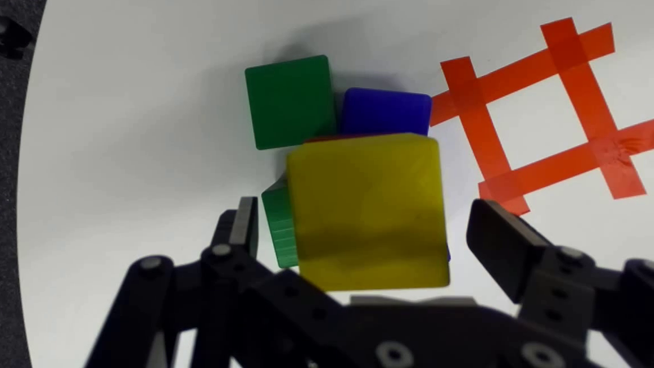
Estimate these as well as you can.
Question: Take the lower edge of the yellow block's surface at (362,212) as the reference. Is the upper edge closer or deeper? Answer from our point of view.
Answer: closer

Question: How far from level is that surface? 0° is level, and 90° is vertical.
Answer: 0 degrees

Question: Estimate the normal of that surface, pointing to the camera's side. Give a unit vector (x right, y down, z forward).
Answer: (-0.06, 0.16, -0.98)

